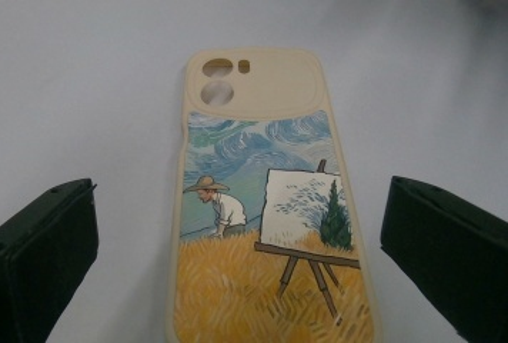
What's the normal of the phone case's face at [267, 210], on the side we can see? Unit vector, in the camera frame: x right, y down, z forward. [0.08, -0.52, -0.85]
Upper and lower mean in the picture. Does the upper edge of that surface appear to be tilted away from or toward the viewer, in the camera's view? Away from the viewer
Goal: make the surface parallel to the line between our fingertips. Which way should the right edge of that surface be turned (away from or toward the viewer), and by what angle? Turn it away from the viewer by 3°
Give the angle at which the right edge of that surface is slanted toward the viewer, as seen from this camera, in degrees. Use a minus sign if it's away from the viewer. -8
